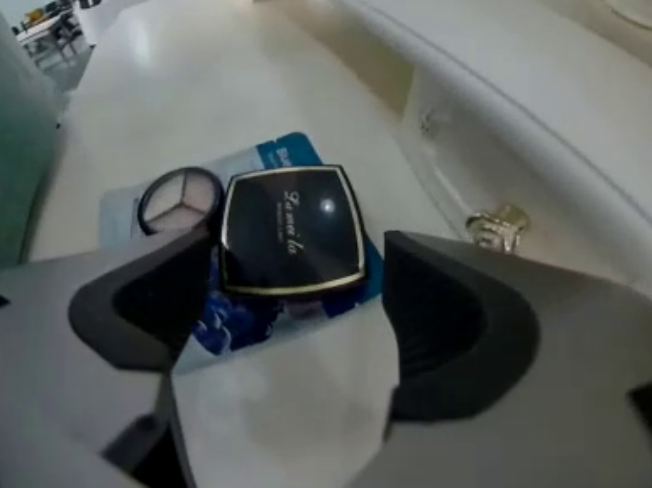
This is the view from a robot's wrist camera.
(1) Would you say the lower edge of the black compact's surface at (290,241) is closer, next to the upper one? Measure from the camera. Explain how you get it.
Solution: Normal (right, down, forward): x=0.05, y=-0.31, z=-0.95
Result: Yes
